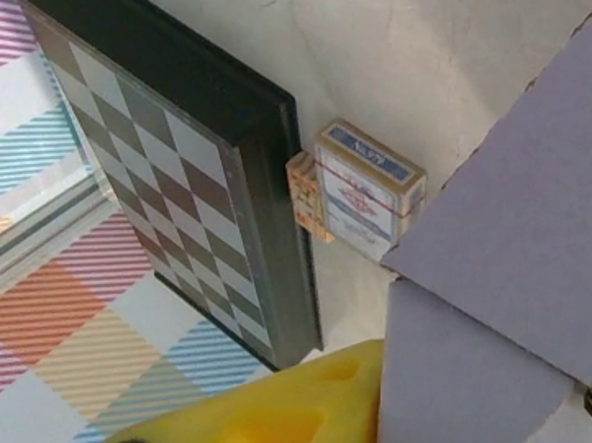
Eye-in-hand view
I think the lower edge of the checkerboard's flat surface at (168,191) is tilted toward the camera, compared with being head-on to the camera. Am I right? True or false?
false
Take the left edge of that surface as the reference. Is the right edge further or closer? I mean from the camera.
closer
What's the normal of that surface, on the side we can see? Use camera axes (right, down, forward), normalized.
(-0.68, 0.65, -0.34)
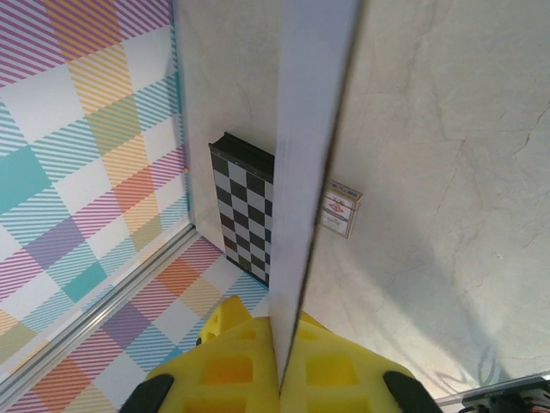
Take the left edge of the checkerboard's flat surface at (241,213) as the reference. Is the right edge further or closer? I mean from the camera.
closer
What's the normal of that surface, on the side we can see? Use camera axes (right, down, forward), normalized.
(-0.59, 0.59, -0.55)
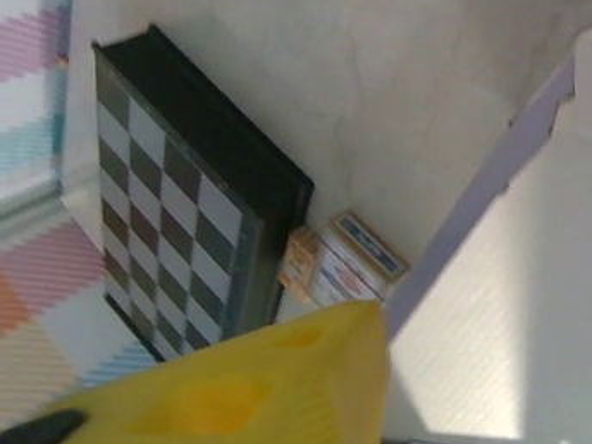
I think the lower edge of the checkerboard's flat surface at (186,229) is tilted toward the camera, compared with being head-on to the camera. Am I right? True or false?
false
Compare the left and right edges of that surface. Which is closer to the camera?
right
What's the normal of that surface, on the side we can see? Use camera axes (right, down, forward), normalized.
(-0.75, 0.49, -0.44)
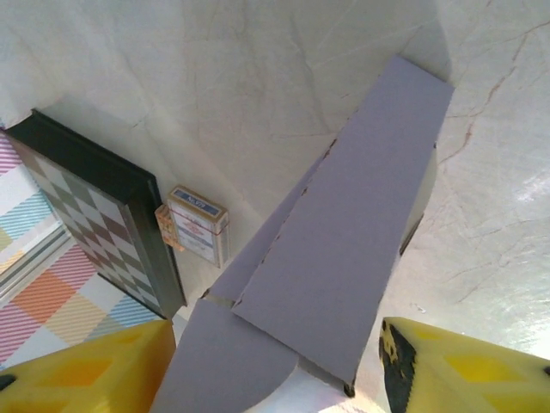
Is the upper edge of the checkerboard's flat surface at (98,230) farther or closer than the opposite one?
closer
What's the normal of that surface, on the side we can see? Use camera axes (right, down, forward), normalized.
(-0.49, 0.66, -0.57)
